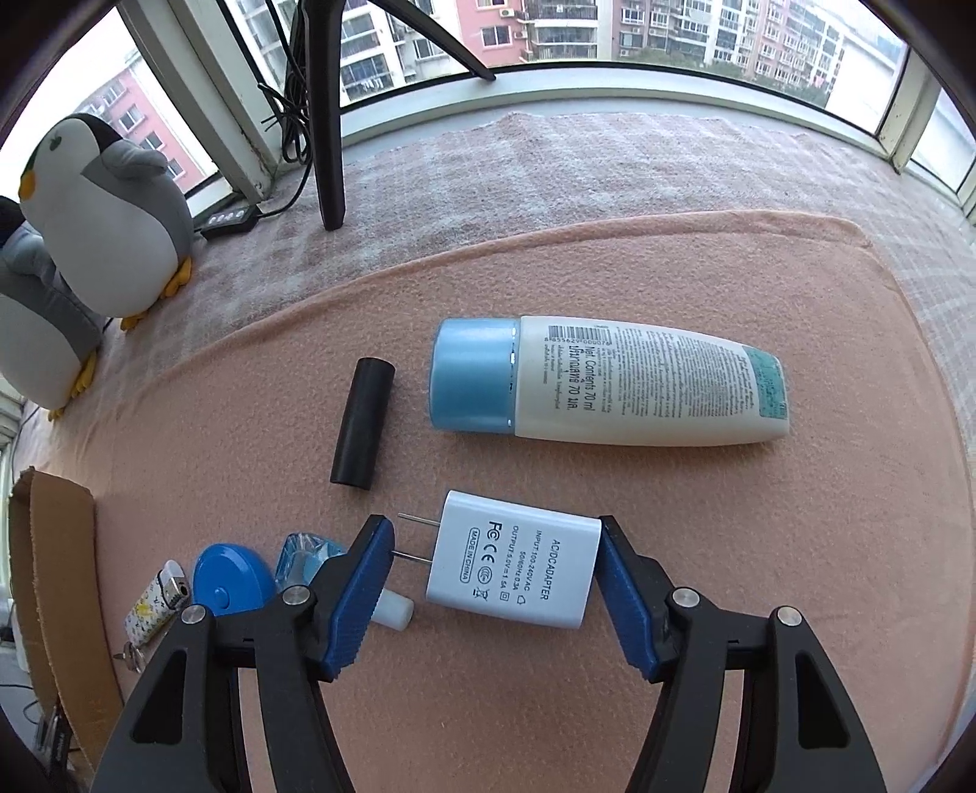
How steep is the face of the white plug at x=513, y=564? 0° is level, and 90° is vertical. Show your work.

Normal (right, down, forward): x=-0.03, y=-0.35, z=-0.94
Up: x=-0.12, y=-0.38, z=-0.92
Result: 5°

